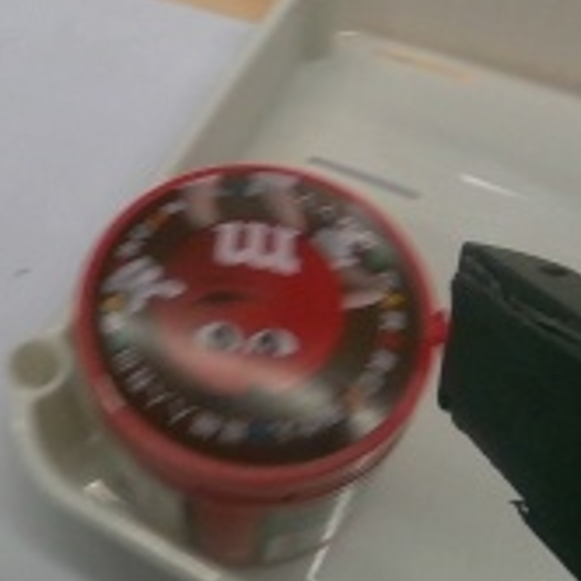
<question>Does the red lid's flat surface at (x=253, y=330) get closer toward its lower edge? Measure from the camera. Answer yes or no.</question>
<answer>yes</answer>
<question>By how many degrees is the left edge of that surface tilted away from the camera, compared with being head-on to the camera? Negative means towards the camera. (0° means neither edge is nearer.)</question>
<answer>-5</answer>
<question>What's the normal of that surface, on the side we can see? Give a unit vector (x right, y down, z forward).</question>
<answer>[0.11, -0.44, -0.89]</answer>
